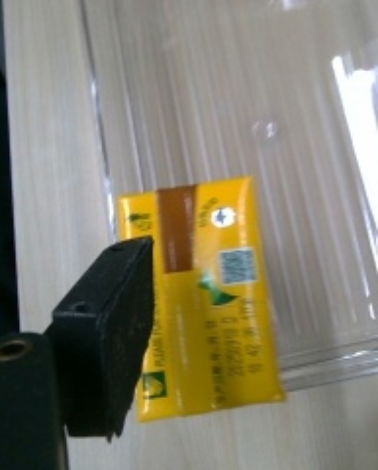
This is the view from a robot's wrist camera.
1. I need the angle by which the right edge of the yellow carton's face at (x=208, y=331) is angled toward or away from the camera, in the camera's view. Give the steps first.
Normal (right, down, forward): (-0.18, -0.10, -0.98)
Result: toward the camera by 8°
